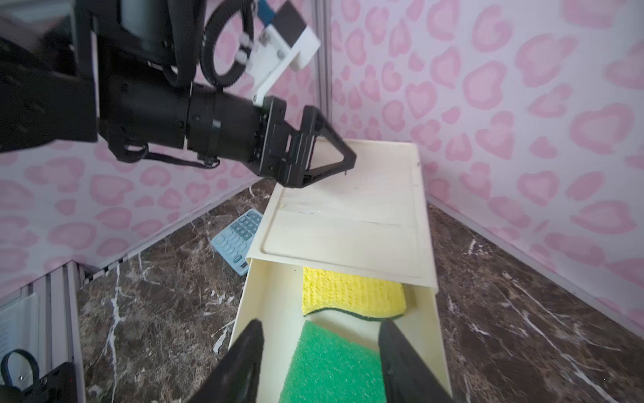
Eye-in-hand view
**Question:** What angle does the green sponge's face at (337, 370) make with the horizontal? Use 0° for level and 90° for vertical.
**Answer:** 6°.

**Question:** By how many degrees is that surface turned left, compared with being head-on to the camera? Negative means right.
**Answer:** 0

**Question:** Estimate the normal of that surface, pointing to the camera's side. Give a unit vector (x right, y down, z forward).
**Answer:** x=-0.05, y=-0.57, z=-0.82

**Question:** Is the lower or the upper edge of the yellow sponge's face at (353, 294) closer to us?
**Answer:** The lower edge.

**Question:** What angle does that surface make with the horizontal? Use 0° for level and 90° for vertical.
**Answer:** 3°.

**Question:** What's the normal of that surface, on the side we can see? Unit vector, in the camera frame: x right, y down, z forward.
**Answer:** x=-0.07, y=-0.62, z=-0.78

